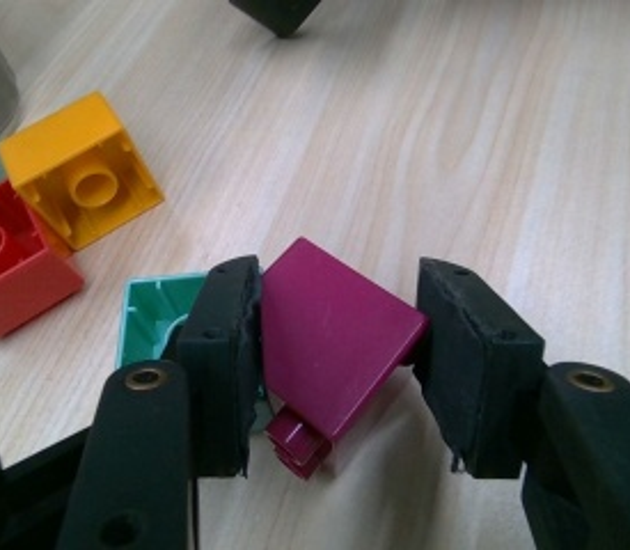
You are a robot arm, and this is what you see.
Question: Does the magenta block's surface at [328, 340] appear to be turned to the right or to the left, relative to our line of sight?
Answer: To the left

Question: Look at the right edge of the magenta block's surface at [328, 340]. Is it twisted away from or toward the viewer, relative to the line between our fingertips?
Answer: Toward the viewer

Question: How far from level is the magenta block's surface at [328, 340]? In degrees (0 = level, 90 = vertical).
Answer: 6 degrees

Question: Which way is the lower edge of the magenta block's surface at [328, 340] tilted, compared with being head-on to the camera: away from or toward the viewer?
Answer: Toward the viewer

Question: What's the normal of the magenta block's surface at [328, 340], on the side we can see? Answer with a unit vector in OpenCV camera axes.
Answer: (-0.16, -0.55, -0.82)

